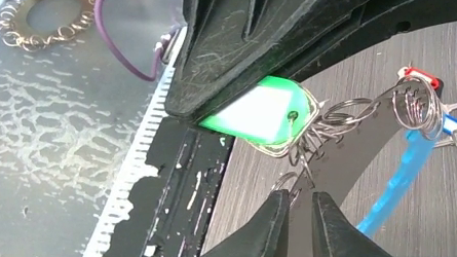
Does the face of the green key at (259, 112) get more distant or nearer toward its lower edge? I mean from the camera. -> Nearer
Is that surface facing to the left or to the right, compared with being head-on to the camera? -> To the left
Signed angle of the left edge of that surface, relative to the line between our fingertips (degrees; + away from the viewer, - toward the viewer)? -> 19
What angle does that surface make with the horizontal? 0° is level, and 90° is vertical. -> 21 degrees
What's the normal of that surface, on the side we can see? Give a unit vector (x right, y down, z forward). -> [-0.49, -0.31, -0.82]
